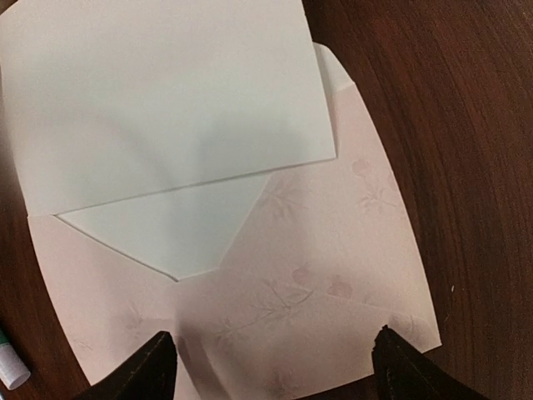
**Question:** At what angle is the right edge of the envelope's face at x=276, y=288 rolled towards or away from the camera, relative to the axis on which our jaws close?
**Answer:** 3 degrees towards

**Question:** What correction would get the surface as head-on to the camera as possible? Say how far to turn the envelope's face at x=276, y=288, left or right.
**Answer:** turn it 3 degrees right

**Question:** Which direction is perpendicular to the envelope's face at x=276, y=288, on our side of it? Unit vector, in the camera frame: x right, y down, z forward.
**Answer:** [-0.09, -0.06, -0.99]

